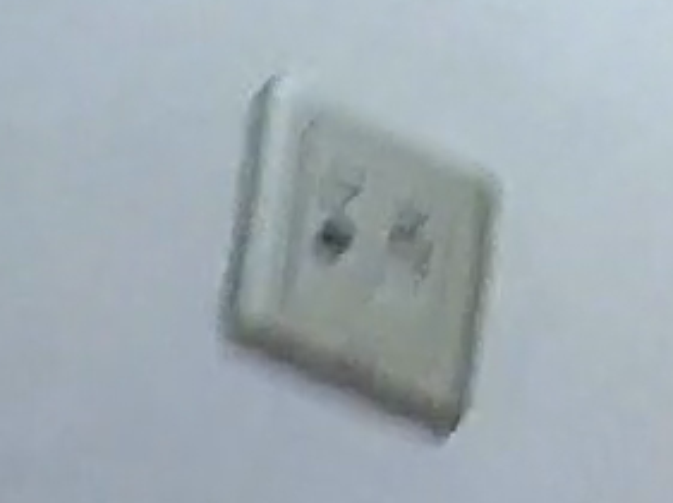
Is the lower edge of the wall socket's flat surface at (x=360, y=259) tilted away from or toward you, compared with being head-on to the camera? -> Toward.
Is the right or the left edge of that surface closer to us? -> Left.
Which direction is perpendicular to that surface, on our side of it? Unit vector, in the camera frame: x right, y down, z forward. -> (0.41, -0.20, -0.89)
